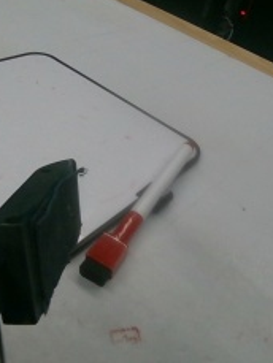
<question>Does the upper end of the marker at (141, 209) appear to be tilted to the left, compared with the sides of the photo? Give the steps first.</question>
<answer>Ends: upper (192, 142); lower (87, 279)
Result: no</answer>
